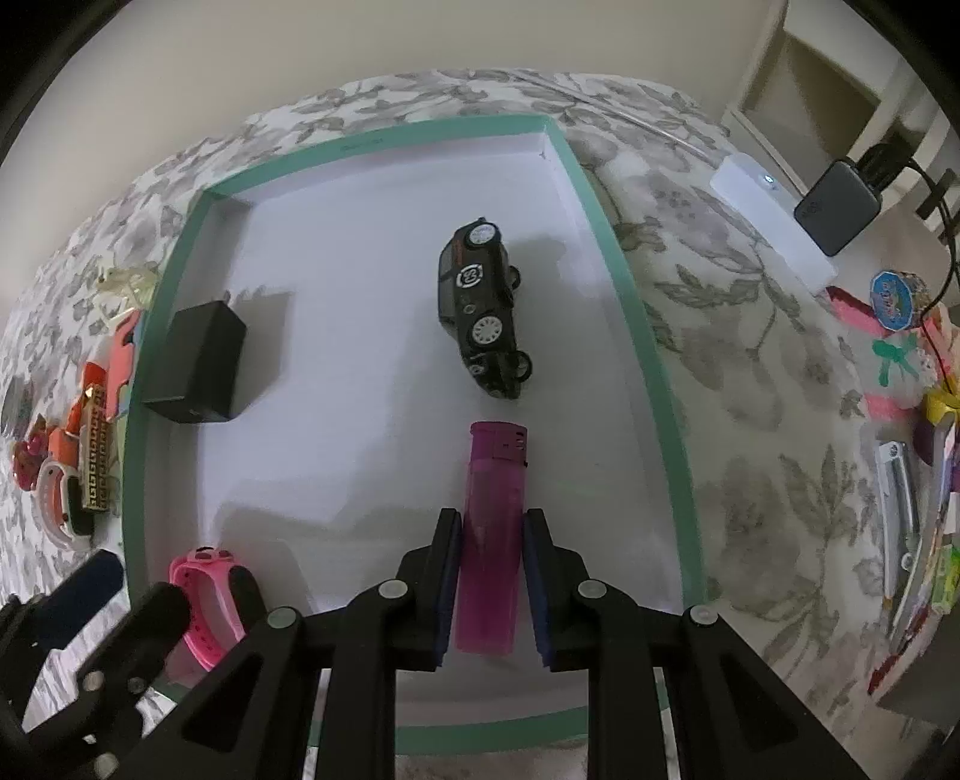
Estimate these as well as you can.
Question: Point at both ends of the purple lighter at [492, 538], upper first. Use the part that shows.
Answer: [504, 422] and [479, 654]

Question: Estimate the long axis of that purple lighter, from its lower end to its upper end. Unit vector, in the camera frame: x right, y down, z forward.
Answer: x=0.11, y=-0.94, z=0.33

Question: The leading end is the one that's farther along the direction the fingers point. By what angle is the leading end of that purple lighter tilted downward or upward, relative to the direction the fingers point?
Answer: 61 degrees up.

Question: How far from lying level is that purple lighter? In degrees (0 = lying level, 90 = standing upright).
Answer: 1 degree.

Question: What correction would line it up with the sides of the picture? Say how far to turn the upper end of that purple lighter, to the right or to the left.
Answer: Turn it 6 degrees left.

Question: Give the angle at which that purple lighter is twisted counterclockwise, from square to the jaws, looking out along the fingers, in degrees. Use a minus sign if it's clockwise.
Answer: -7

